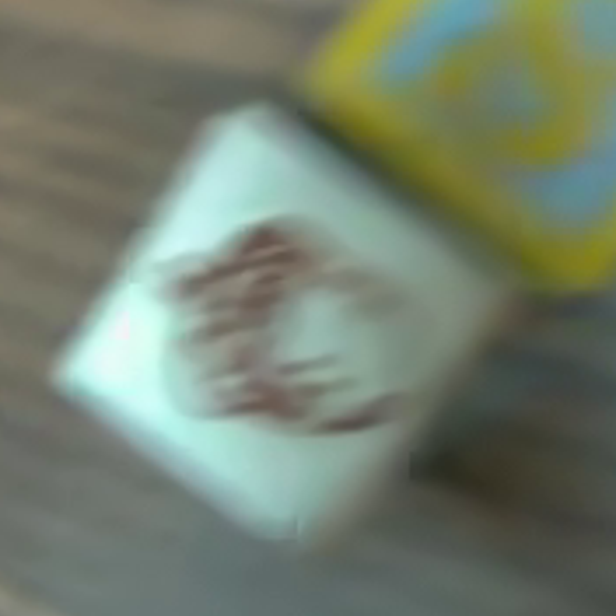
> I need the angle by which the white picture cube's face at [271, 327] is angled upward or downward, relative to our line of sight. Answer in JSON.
{"direction": "down", "degrees": 3}
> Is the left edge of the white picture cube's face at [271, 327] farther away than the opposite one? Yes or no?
yes
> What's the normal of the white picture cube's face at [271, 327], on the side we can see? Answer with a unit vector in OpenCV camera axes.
[-0.22, 0.03, -0.98]
